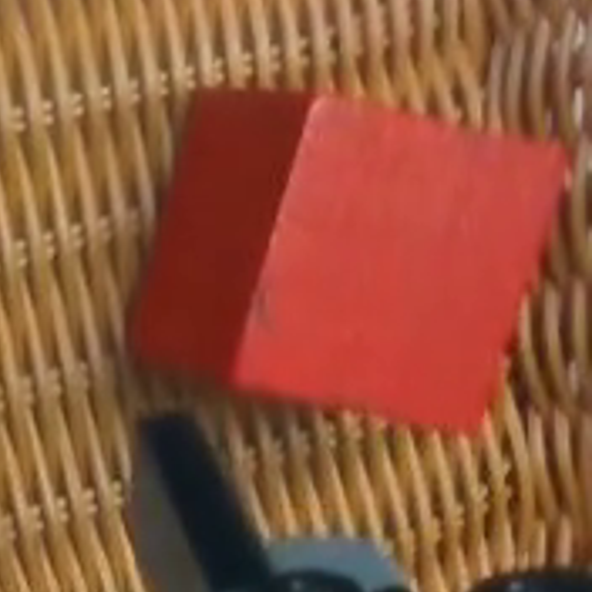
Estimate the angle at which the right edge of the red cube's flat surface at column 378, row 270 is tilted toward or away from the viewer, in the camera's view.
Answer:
Away from the viewer by 26°.
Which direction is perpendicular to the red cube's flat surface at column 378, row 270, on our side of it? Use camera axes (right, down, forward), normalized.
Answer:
x=0.41, y=0.10, z=-0.91
